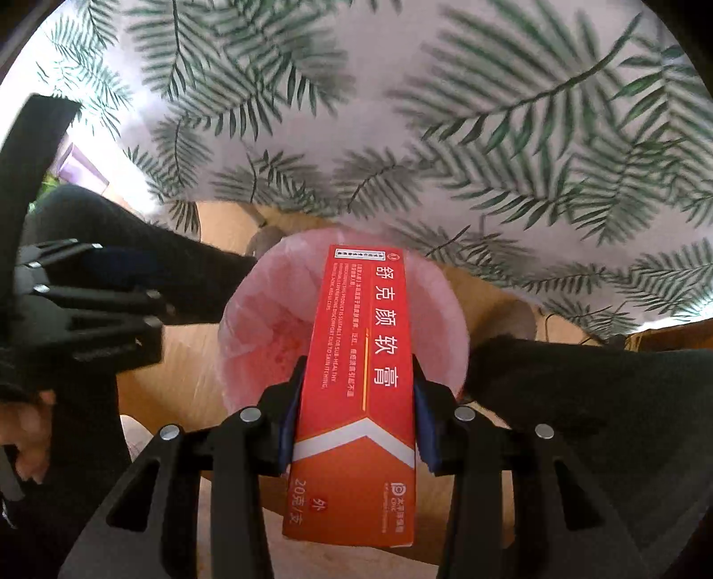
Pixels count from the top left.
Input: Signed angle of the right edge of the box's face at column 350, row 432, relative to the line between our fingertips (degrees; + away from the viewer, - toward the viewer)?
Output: 2
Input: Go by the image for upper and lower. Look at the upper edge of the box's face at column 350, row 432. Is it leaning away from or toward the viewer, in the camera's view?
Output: Away.
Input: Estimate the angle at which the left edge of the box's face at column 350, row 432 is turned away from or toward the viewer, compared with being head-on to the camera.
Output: 2 deg toward.
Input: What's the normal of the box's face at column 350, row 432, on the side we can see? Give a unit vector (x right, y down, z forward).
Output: (0.05, -0.71, -0.70)
